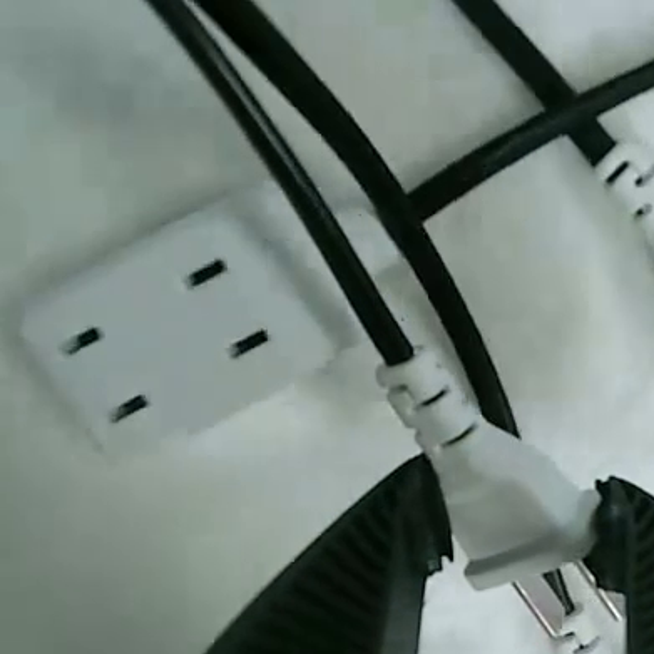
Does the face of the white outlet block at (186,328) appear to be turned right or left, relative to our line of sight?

Left.

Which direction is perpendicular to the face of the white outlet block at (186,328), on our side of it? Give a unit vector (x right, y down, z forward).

x=-0.19, y=0.05, z=-0.98

